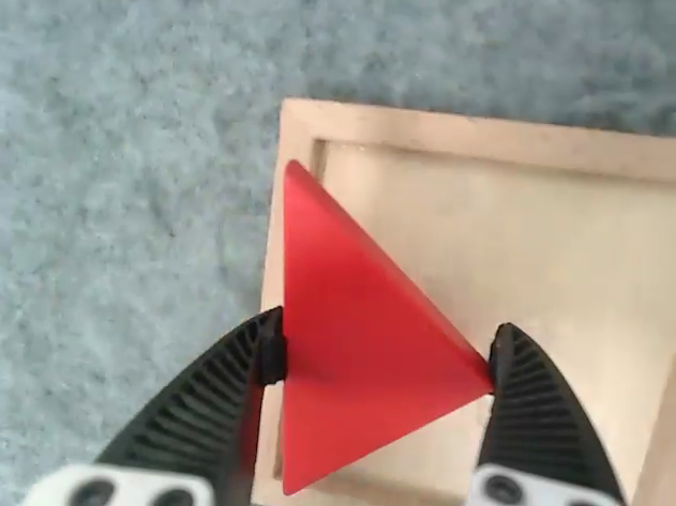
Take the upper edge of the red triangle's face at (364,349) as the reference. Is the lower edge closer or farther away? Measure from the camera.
farther away
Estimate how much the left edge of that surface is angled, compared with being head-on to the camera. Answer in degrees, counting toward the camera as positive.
-9
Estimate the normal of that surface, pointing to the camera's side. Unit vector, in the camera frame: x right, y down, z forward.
[-0.18, 0.37, -0.91]
